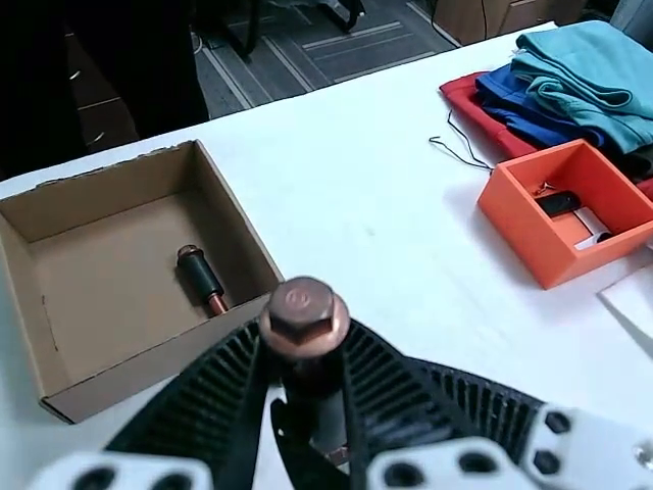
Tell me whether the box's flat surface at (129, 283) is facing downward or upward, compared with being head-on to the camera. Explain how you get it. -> Normal (right, down, forward): x=0.08, y=-0.56, z=-0.82
Result: up
